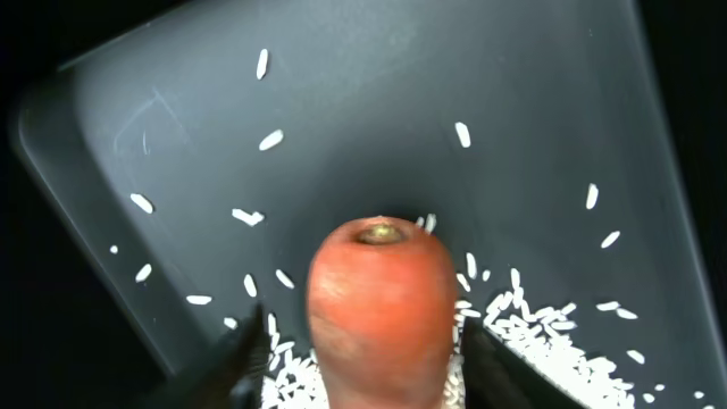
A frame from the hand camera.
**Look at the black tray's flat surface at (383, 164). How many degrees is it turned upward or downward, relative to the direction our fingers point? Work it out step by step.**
Normal (right, down, forward): (0.04, 0.21, -0.98)
Fingers: (0.01, -0.44, 0.90)
Result: up by 14°

